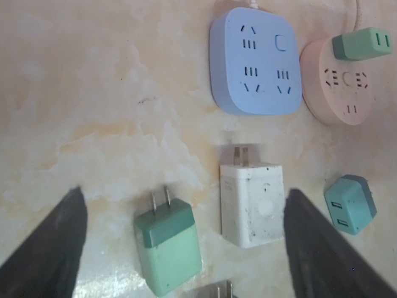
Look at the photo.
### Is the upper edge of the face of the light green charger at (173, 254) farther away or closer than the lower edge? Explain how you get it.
Normal (right, down, forward): [0.53, 0.09, -0.85]
Result: Closer

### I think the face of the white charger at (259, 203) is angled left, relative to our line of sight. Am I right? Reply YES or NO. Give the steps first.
Normal (right, down, forward): [0.51, 0.06, -0.86]
Result: NO

